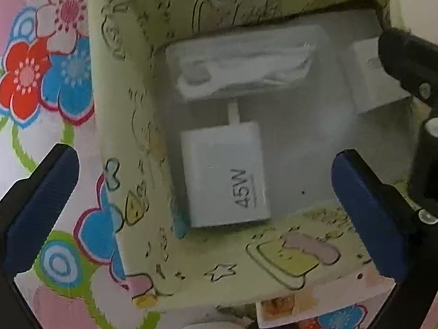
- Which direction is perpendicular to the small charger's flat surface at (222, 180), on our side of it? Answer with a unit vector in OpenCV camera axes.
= x=-0.05, y=0.01, z=-1.00
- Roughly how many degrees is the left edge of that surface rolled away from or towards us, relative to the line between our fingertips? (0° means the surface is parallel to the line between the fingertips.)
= 6 degrees away
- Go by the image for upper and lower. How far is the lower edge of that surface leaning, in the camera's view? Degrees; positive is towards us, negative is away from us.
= -4
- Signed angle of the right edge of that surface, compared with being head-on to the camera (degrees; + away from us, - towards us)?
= -2
